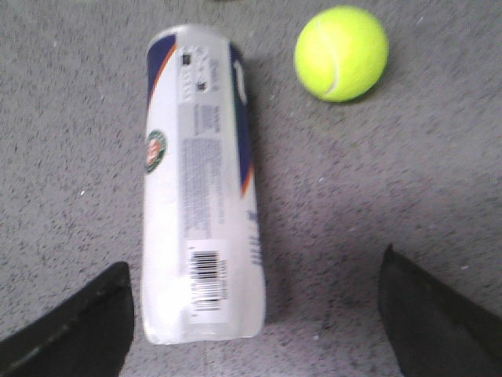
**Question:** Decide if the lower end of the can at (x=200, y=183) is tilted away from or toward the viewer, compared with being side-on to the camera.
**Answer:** toward

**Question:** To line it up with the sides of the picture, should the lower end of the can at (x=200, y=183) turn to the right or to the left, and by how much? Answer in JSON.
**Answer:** {"turn": "none", "degrees": 0}

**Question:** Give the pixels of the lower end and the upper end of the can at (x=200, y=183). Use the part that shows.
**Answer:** (x=200, y=342) and (x=200, y=25)

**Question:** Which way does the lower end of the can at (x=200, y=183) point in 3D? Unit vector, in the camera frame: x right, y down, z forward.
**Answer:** (0.05, 0.95, -0.32)

